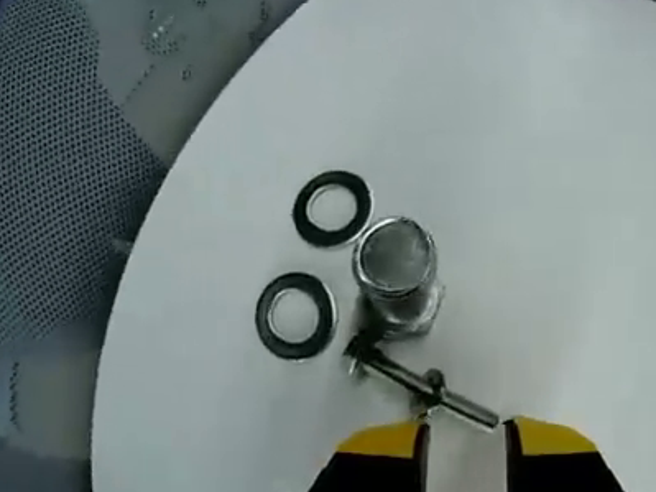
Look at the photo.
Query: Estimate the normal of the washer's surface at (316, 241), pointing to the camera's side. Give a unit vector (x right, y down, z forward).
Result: [-0.24, -0.31, -0.92]
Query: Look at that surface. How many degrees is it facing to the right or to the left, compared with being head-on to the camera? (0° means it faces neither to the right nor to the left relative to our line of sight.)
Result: 17° left
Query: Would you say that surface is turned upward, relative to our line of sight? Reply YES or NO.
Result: YES
